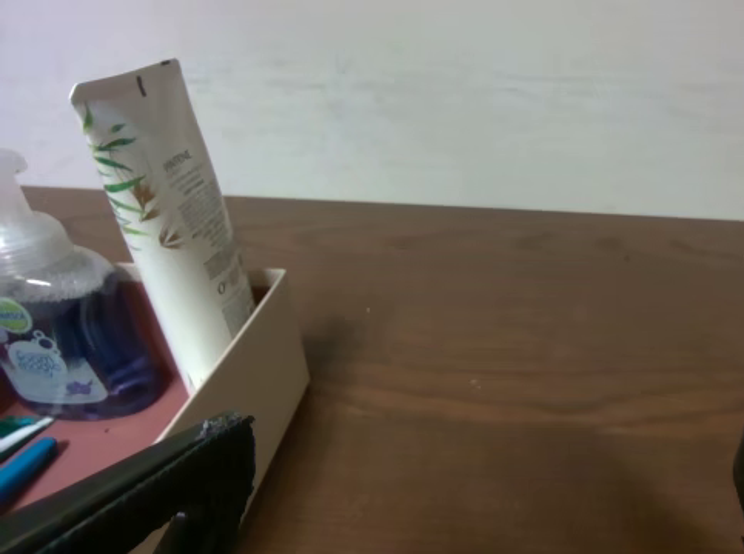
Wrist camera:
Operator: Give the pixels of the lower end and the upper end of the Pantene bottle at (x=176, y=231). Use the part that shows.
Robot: (x=228, y=379) and (x=118, y=63)
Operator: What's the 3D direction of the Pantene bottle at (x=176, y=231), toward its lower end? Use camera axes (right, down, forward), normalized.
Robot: [0.15, 0.89, 0.43]
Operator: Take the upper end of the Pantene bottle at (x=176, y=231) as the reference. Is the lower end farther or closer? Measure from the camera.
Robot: farther
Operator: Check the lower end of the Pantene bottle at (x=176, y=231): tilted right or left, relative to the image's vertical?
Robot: right
